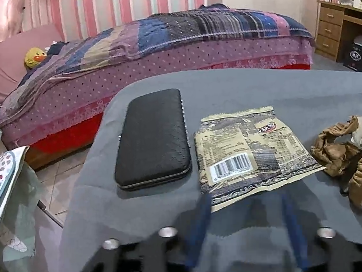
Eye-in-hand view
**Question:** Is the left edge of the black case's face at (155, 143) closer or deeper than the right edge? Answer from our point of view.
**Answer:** deeper

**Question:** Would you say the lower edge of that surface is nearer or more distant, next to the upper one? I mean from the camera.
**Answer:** nearer

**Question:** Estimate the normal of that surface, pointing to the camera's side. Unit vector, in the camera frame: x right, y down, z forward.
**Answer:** [-0.20, -0.73, -0.65]

